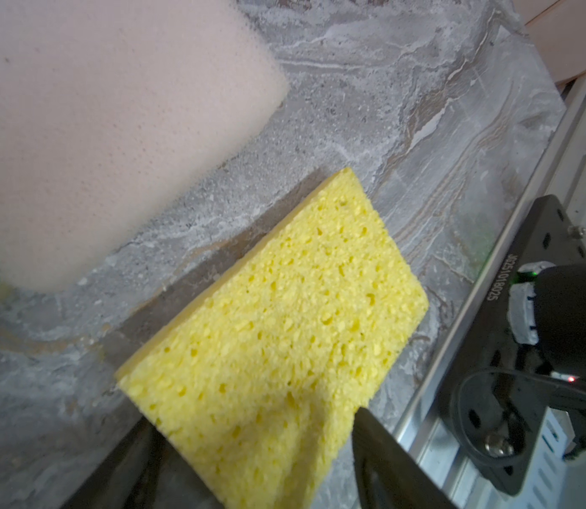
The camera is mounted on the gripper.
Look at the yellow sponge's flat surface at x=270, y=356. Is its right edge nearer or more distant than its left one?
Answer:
More distant.
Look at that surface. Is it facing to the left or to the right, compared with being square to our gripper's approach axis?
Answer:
Right.
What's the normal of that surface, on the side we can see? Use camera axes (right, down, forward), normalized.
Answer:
[0.52, -0.17, -0.83]
